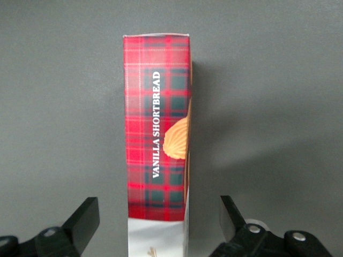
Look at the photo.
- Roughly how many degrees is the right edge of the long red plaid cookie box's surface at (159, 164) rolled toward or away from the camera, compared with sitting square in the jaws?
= 2 degrees toward the camera.
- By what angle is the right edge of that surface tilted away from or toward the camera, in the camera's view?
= 6 degrees toward the camera.
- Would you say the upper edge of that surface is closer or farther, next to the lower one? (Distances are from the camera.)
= Closer.
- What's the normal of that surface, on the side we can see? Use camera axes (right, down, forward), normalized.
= (-0.04, 0.14, -0.99)
